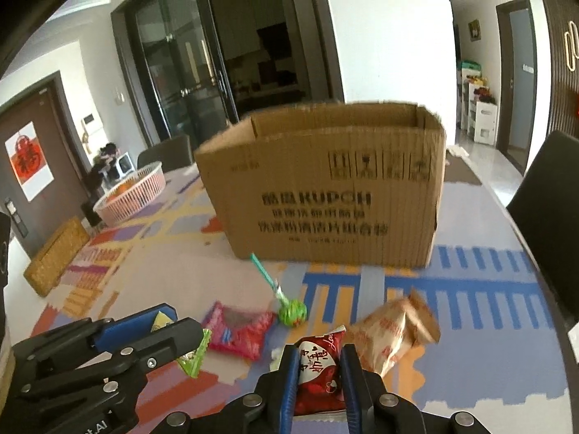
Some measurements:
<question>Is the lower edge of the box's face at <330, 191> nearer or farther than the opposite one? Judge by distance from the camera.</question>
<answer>Farther.</answer>
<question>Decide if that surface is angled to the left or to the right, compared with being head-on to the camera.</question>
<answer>Left.</answer>
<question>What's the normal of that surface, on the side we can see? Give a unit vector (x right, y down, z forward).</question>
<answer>[-0.30, 0.59, -0.75]</answer>
